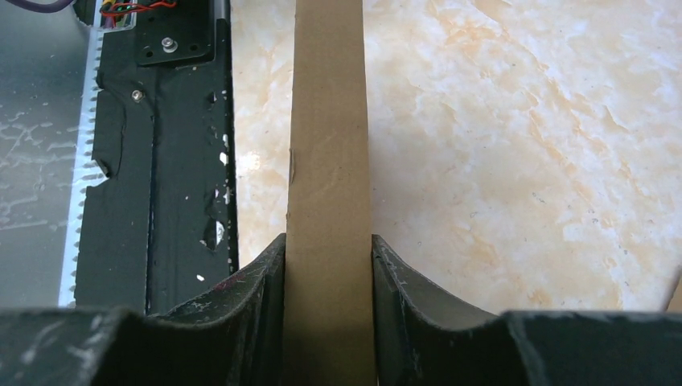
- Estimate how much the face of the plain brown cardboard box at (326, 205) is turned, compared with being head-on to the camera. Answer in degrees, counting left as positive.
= -3
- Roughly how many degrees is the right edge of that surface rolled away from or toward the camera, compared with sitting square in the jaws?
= 5 deg away
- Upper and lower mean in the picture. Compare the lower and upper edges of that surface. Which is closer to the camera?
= lower
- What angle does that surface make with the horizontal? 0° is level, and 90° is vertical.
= 8 deg
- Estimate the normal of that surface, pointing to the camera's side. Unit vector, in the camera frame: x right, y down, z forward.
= x=0.10, y=-0.29, z=-0.95
